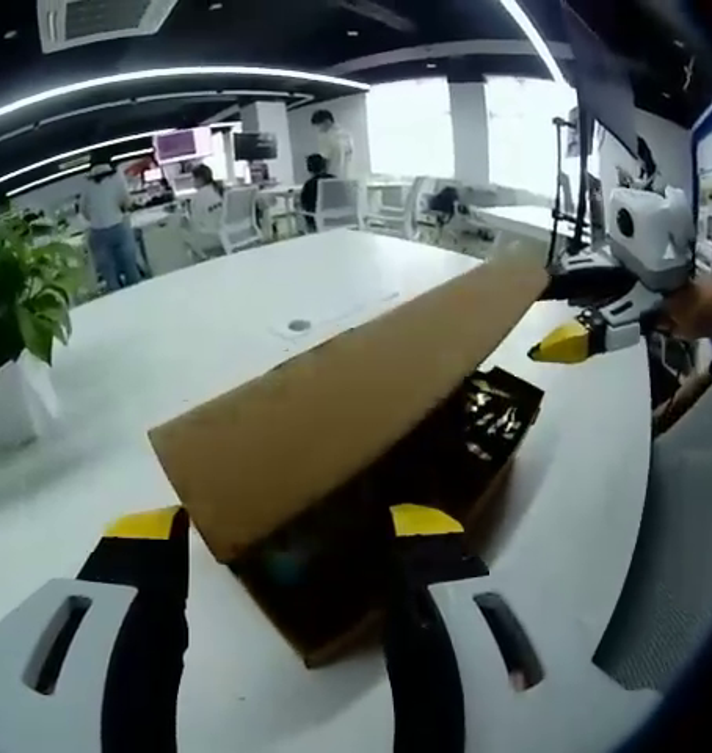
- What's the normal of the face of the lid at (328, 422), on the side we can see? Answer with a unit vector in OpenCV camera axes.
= (0.12, -0.66, -0.74)
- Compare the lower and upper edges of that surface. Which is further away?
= upper
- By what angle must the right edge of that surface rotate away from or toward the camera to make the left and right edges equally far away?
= turn it toward the camera by 5 degrees
